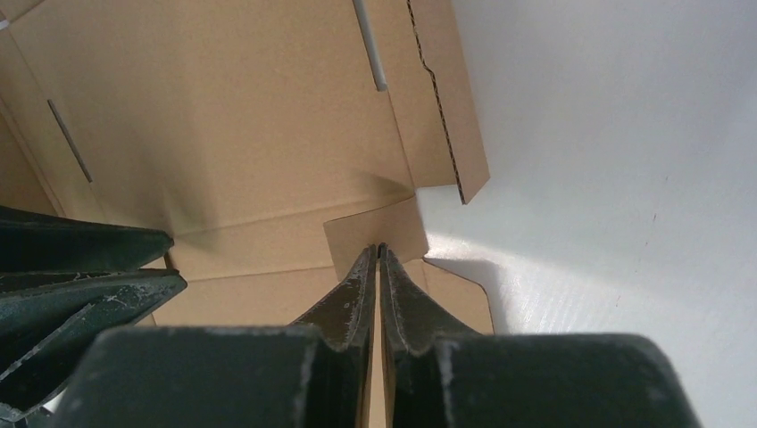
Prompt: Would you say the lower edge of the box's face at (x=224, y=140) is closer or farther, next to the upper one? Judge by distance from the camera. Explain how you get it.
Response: Normal (right, down, forward): (-0.37, 0.34, -0.87)
Result: farther

